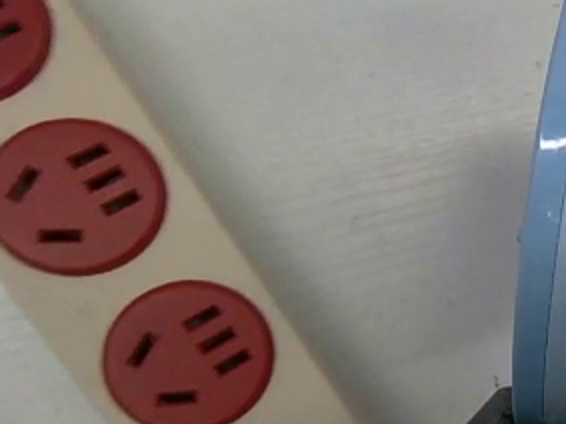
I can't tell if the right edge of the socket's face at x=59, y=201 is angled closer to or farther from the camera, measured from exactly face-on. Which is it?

closer to the camera

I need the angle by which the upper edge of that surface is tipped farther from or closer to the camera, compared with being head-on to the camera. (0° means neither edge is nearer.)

8 degrees farther from the camera

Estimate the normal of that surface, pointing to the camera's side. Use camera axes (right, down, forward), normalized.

[-0.10, -0.12, -0.99]

